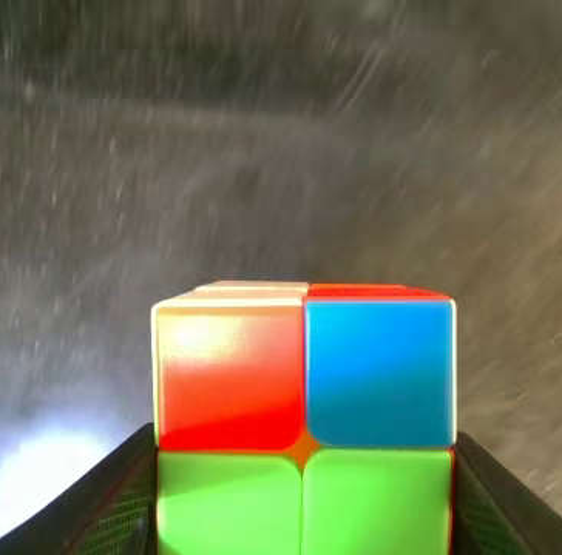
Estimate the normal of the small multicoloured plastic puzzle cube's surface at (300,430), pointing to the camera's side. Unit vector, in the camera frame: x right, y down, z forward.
(-0.07, -0.06, -1.00)

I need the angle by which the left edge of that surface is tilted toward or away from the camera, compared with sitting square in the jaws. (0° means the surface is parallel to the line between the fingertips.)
toward the camera by 4 deg

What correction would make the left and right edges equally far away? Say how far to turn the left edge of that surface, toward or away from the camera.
turn it toward the camera by 2 deg

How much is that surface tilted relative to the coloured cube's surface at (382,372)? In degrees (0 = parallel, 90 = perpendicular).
3 deg

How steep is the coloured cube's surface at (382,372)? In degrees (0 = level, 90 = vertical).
4 deg

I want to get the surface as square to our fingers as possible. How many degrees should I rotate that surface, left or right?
turn it left by 6 deg

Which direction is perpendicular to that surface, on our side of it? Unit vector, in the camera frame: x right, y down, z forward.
(-0.05, -0.01, -1.00)

